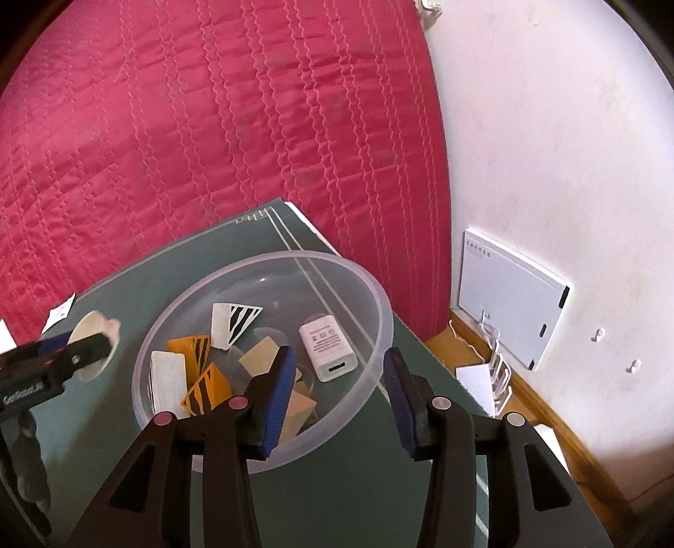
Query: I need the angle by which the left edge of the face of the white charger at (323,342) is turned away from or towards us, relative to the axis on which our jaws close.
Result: 10 deg away
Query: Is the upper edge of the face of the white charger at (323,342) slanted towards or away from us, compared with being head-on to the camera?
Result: away
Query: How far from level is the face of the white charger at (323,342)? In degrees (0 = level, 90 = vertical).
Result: 3 deg
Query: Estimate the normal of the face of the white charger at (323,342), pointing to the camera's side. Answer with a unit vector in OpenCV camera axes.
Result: [-0.17, -0.78, -0.60]
